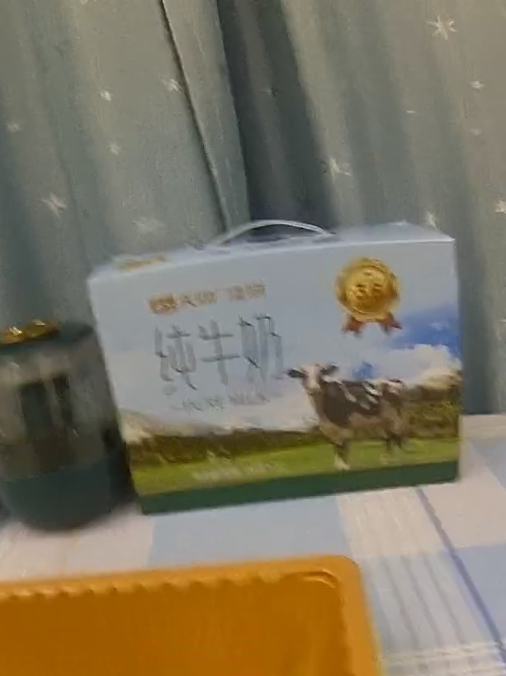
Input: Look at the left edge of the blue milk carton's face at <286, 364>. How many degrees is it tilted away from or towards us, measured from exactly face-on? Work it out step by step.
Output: Normal (right, down, forward): x=0.04, y=0.22, z=-0.97
Result: 5° towards us
